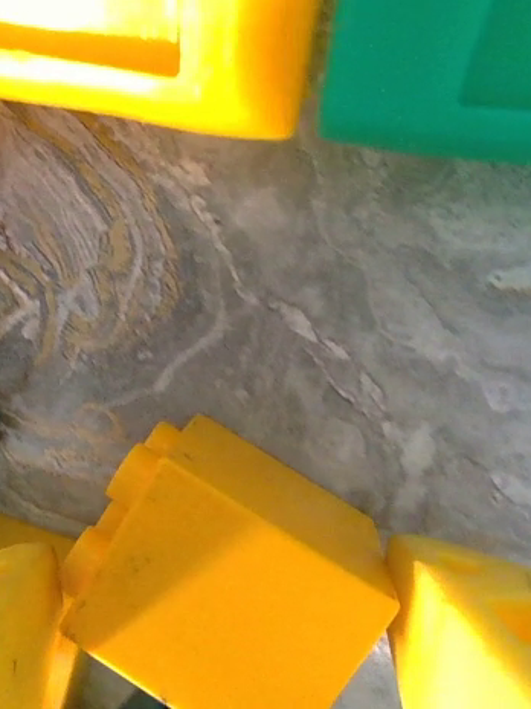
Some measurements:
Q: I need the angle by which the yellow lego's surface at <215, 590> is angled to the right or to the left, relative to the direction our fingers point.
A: Left by 3 degrees
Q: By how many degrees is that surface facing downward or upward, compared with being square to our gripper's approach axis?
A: Up by 23 degrees
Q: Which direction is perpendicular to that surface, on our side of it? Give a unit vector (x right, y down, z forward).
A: (0.03, 0.06, -1.00)
